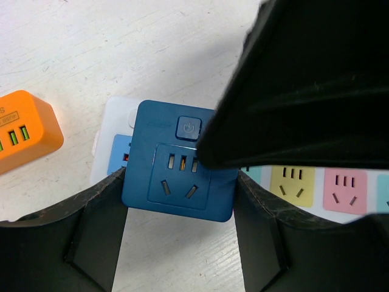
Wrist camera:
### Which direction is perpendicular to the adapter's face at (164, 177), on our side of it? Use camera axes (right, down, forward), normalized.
[0.00, -0.16, -0.99]

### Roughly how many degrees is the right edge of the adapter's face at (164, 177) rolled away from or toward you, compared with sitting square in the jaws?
0°.

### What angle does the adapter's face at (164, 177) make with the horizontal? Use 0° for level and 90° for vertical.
2°.

